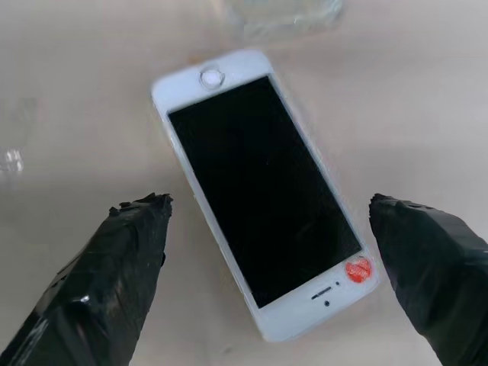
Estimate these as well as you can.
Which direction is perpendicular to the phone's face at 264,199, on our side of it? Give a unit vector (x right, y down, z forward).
[0.08, -0.29, -0.95]
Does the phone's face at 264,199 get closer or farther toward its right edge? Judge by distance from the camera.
farther
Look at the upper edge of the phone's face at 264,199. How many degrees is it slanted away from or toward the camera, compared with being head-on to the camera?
away by 14 degrees
